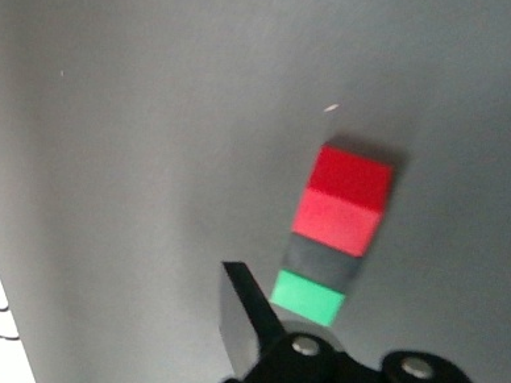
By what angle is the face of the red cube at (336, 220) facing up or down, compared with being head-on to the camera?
39° down
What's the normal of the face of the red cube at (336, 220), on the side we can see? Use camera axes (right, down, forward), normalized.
[-0.33, 0.58, -0.75]
